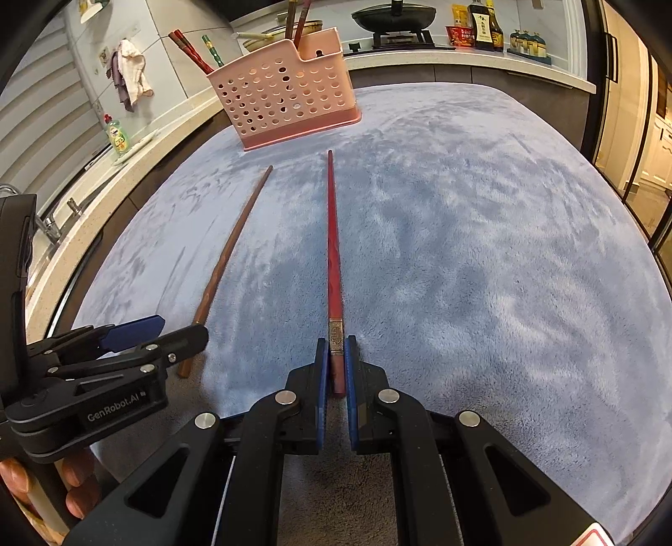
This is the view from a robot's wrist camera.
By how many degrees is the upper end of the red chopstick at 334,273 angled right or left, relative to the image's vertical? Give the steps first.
Ends: upper 329,150; lower 339,397
Result: 2° left
